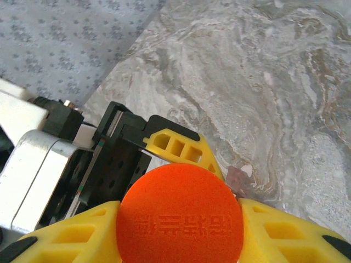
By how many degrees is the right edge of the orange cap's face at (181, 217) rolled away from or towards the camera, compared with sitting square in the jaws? 0 deg
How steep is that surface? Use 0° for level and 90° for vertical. 30 deg
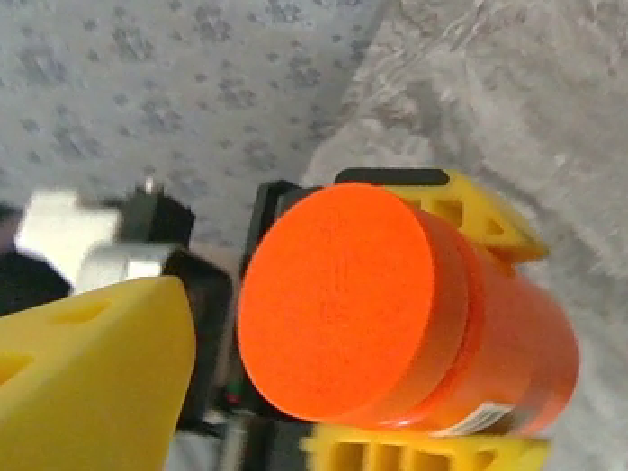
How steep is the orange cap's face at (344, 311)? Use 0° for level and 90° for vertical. 25 deg
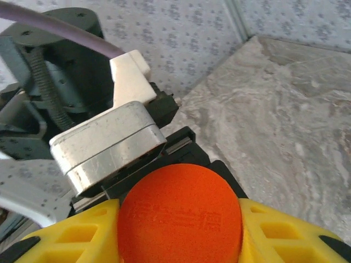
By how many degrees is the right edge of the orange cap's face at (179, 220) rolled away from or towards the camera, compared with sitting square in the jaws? 2 deg towards
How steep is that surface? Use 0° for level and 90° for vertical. 30 deg
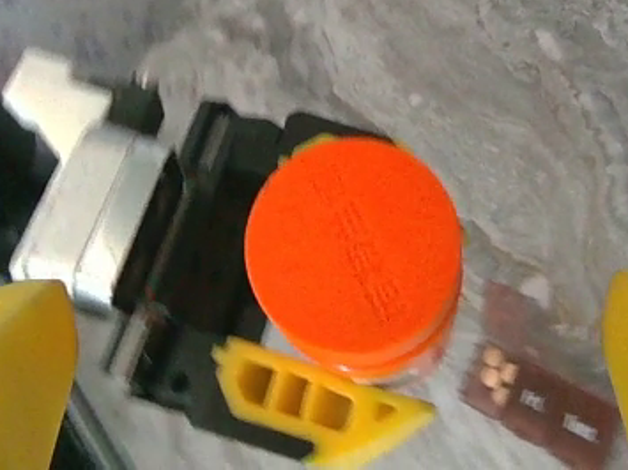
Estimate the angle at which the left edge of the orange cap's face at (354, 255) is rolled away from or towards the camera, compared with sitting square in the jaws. 0 deg
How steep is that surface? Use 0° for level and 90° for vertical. 32 deg
